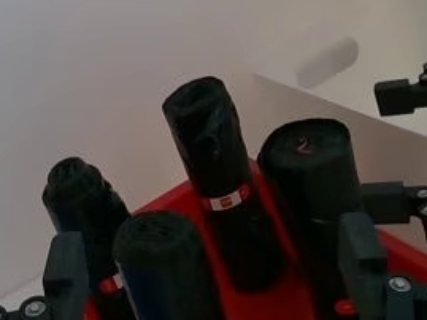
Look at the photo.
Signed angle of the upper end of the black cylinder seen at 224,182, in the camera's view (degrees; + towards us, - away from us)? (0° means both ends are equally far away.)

36

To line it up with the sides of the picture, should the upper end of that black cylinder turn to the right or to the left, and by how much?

Turn it to the right by 21°

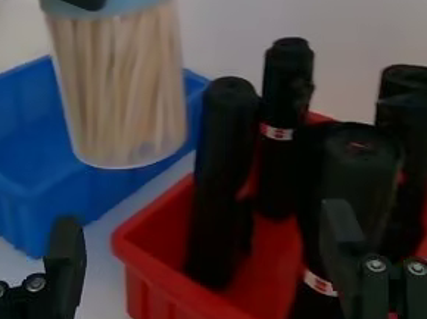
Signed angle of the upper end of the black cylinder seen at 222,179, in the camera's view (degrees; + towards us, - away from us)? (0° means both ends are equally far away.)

40

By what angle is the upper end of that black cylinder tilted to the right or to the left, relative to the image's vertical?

To the right by 5°

